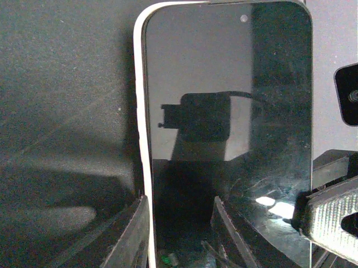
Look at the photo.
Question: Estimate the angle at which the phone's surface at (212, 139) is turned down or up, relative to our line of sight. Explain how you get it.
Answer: Normal (right, down, forward): x=0.03, y=0.02, z=-1.00
Result: down by 2 degrees

